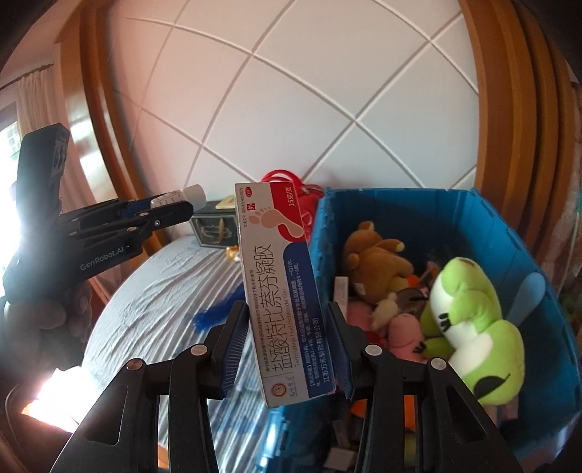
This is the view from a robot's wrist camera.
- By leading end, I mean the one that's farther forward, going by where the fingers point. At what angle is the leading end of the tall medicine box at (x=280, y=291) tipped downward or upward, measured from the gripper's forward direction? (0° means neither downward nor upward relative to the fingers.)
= Up by 53°.
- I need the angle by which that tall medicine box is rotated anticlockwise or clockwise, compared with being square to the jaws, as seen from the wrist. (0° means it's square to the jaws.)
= Anticlockwise by 12°.
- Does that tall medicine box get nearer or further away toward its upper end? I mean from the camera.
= Further away.
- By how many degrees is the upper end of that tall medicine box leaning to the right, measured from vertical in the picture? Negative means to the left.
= -9
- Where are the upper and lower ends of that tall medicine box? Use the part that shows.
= (x=263, y=178) and (x=299, y=403)
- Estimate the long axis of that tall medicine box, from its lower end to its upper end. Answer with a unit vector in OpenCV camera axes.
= (-0.17, -0.89, 0.42)
